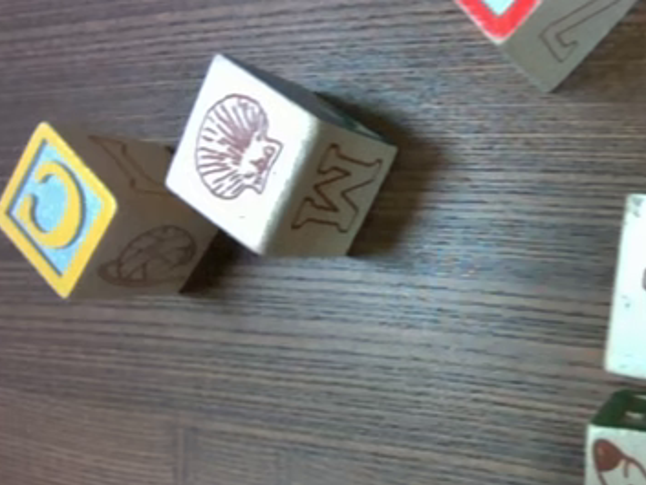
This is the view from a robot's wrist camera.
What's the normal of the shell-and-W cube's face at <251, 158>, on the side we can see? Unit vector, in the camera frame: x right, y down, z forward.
(-0.58, 0.02, -0.81)
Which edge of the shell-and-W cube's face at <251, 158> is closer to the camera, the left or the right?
right
